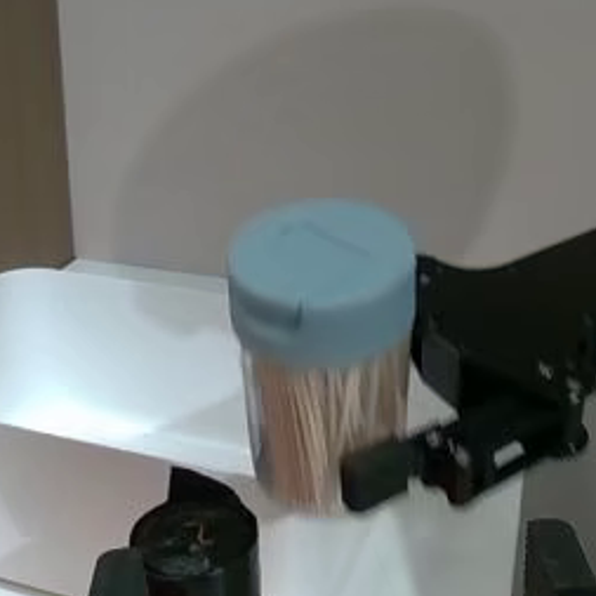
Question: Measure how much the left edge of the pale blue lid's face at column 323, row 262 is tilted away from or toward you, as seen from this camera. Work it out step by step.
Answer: Normal (right, down, forward): x=-0.03, y=-0.76, z=-0.65
Result: 1° away

